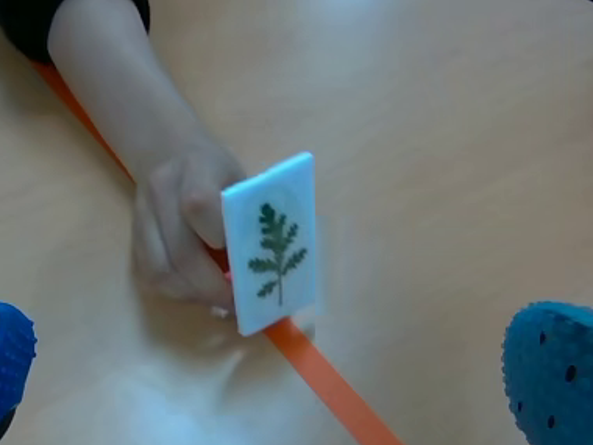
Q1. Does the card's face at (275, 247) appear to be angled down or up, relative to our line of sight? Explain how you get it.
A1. Normal (right, down, forward): (0.64, 0.40, -0.66)
Result: Down

